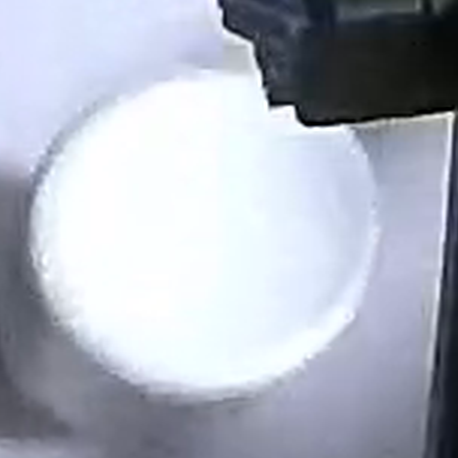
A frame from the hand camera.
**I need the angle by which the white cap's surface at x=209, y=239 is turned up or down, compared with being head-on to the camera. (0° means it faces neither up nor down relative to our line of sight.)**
12° up

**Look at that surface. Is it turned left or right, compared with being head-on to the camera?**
Right

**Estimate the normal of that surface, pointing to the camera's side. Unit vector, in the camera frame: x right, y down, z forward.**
x=0.22, y=-0.20, z=-0.95

